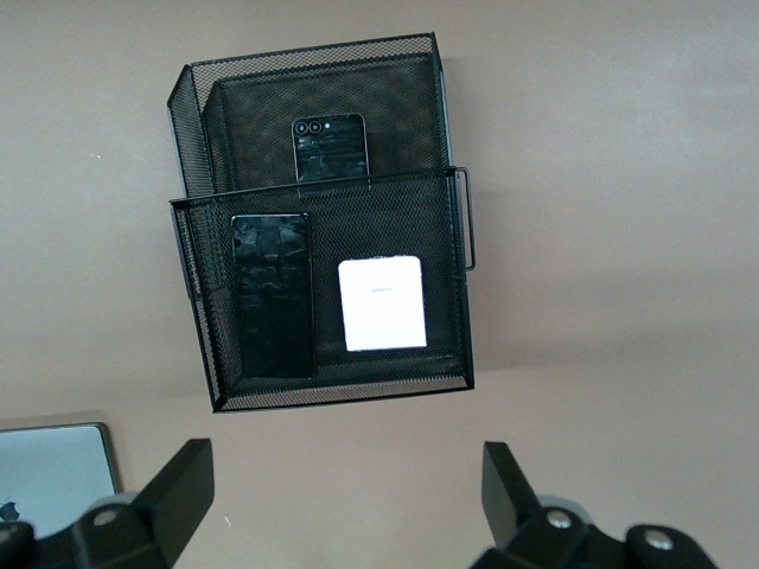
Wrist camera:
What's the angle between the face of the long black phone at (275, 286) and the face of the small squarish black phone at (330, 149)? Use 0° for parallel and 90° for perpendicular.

3 deg.

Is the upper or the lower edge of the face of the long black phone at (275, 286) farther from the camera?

Lower.

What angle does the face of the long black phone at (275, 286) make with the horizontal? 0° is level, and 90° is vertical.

2 deg.

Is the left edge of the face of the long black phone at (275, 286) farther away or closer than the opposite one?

Farther away.

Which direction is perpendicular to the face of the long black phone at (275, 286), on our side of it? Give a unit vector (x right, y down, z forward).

(-0.08, 0.20, -0.98)

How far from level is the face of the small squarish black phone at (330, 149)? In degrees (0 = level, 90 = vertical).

1 deg.

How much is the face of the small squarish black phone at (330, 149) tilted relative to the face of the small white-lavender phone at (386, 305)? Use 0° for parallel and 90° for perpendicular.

2 deg.

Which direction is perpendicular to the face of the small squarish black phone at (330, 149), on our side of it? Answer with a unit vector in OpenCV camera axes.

(-0.03, 0.17, -0.99)

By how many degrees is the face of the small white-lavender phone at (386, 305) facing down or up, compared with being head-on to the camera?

13 deg down.

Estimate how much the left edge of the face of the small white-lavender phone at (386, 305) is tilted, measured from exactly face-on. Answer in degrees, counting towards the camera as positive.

-3

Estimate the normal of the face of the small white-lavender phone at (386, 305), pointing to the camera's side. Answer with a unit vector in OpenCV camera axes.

(-0.07, 0.18, -0.98)

